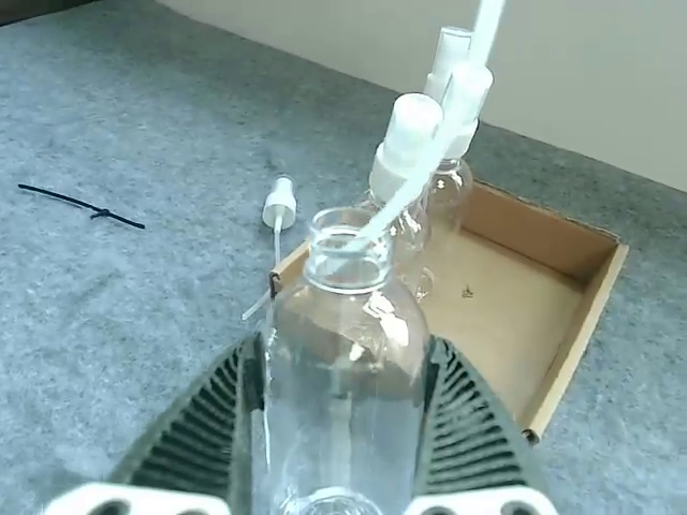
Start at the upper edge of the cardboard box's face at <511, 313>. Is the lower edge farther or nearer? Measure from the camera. nearer
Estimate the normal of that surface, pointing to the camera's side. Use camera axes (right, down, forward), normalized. (0.04, -0.71, -0.70)
